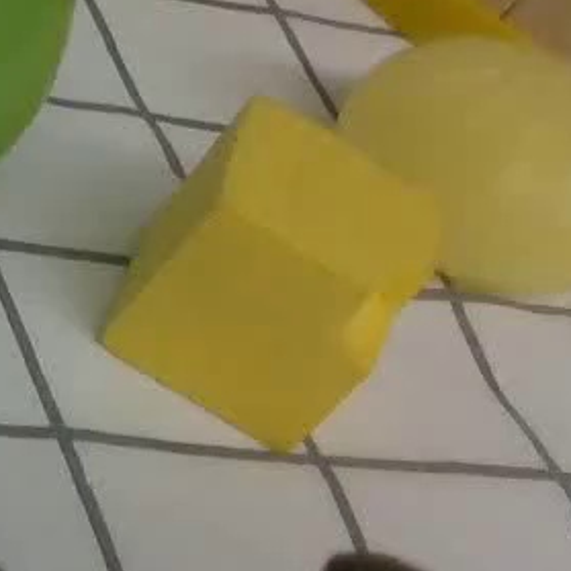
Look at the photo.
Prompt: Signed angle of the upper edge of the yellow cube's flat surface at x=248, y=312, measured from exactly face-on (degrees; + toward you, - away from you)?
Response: 35

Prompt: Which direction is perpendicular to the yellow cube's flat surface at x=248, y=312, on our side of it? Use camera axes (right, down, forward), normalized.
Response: [-0.13, 0.56, -0.82]

